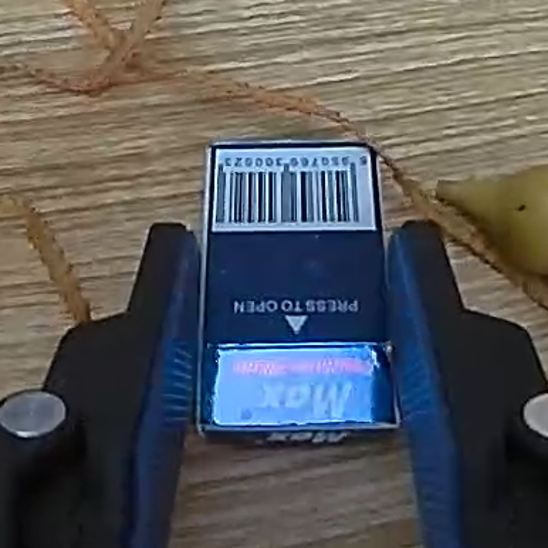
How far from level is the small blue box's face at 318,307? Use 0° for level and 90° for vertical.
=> 3°
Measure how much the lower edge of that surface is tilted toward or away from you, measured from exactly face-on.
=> Toward me by 19°
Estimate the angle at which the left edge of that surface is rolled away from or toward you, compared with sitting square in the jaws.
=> 0°
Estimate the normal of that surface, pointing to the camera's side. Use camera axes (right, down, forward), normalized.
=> x=-0.02, y=-0.37, z=-0.93
